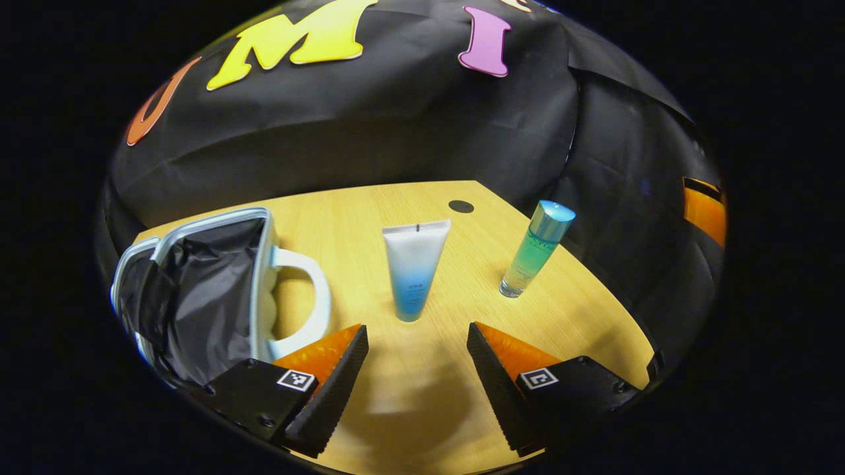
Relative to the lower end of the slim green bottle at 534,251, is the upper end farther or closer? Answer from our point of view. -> Closer.
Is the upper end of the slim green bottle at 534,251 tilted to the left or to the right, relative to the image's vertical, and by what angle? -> To the right by 31 degrees.
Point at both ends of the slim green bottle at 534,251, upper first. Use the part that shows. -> 559,204 and 504,295
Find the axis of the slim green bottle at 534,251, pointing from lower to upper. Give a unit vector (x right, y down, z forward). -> (0.04, -0.75, -0.66)
